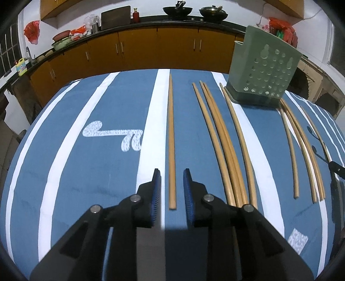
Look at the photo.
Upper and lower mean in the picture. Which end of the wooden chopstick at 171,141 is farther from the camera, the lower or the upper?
Upper.

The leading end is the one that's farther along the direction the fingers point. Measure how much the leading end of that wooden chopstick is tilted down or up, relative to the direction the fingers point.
Up by 36 deg.

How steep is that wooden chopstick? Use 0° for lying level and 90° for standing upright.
1 deg.

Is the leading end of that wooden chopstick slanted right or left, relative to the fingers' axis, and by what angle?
Left by 1 deg.

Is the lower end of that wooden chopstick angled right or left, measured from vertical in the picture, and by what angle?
Right by 1 deg.

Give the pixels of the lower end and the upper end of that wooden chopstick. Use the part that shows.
172,209 and 170,74

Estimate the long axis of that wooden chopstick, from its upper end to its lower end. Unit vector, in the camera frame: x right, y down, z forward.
x=0.02, y=0.78, z=-0.63

